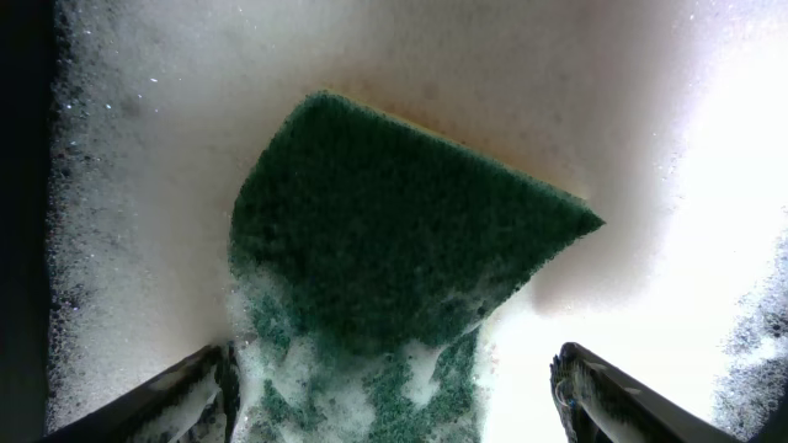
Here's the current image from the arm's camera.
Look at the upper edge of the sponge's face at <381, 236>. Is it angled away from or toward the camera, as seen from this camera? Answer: Toward.
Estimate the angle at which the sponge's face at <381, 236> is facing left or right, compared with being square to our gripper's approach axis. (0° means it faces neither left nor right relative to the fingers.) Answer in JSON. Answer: {"direction": "right", "degrees": 3}
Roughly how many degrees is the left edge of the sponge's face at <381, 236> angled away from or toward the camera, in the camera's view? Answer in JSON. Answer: {"direction": "none", "degrees": 0}
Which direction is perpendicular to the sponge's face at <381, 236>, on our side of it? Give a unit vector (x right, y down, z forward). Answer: x=0.04, y=0.31, z=-0.95
